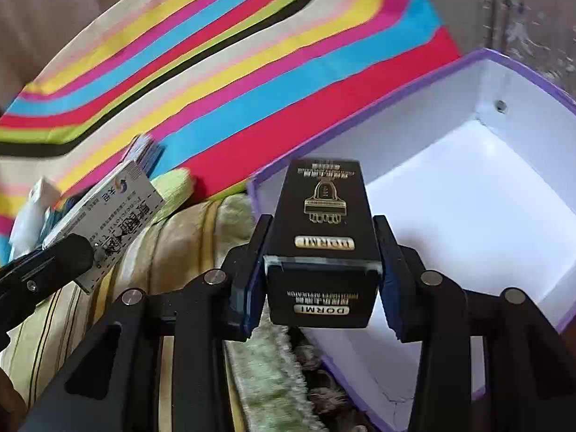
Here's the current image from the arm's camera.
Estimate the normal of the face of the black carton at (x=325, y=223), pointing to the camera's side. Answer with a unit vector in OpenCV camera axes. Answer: [0.00, -0.80, -0.60]
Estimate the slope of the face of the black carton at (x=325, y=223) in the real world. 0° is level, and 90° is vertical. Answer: 32 degrees
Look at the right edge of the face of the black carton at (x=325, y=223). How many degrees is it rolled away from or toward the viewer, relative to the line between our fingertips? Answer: 3 degrees away from the viewer
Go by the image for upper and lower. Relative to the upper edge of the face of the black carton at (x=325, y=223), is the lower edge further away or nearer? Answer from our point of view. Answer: nearer
